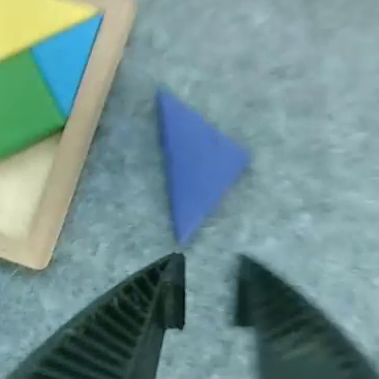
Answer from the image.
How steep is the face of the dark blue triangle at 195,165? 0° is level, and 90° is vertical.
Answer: 0 degrees
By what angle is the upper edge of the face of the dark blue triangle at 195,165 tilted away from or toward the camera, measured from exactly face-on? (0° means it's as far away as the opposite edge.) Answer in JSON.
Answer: {"direction": "away", "degrees": 8}
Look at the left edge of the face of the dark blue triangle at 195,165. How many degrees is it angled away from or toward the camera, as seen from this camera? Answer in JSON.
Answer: {"direction": "away", "degrees": 4}
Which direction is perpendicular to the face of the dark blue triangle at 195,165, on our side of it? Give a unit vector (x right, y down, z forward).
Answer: [-0.08, -0.08, -0.99]
